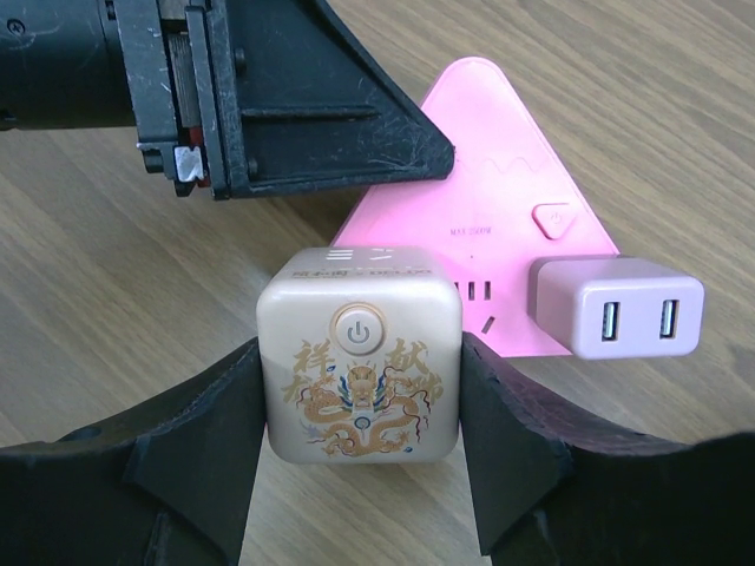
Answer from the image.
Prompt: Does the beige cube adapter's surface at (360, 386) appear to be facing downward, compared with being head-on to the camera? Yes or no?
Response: Yes.

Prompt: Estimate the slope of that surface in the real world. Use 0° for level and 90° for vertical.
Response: 20 deg.

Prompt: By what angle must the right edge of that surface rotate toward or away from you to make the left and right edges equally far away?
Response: Turn it away from me by 2 deg.

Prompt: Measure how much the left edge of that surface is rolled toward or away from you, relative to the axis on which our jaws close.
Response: Toward by 1 deg.

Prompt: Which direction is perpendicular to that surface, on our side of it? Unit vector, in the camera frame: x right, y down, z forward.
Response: [0.00, 0.16, -0.99]

